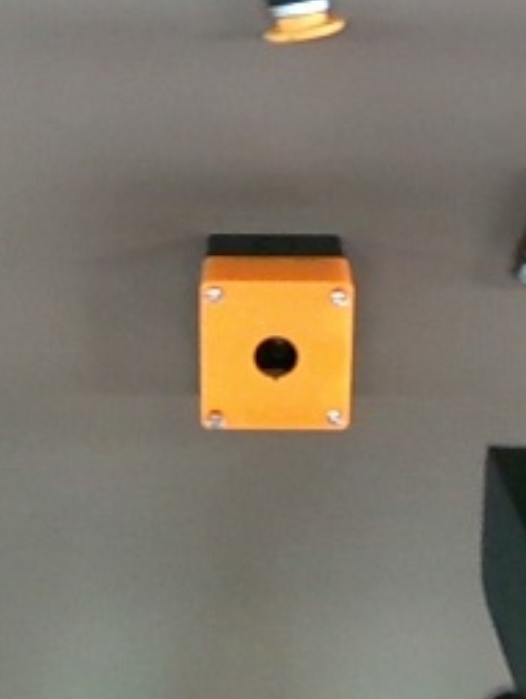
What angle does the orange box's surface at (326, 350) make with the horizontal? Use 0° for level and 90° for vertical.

2 degrees.

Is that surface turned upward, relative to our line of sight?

No.

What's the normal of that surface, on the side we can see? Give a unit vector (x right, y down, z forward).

(-0.02, 0.44, -0.90)

